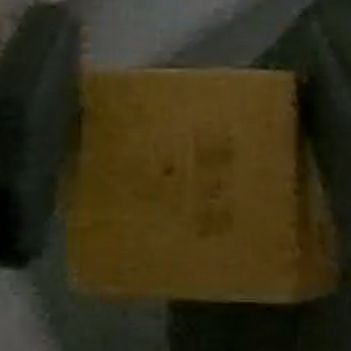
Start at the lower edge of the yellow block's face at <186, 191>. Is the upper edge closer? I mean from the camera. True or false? False
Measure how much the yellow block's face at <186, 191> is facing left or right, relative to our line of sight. Left by 7°
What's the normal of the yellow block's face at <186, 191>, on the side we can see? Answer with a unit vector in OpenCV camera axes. (-0.13, -0.18, -0.98)
